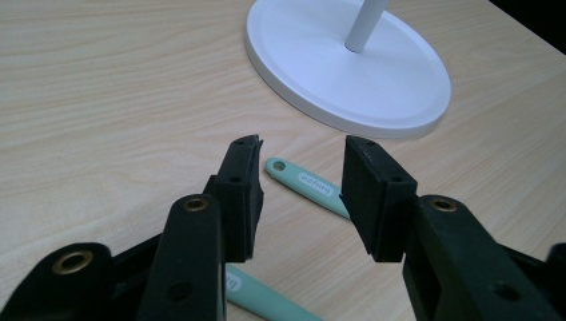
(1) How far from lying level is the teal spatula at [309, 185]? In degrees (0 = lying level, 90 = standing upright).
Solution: 0°.
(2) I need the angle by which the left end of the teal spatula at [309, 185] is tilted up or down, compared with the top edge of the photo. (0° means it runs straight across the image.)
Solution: Up by 31°.
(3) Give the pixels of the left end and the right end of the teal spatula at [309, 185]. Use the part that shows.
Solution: [266, 160] and [353, 212]
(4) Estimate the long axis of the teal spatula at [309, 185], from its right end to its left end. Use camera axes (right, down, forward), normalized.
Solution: x=-0.86, y=-0.51, z=0.08
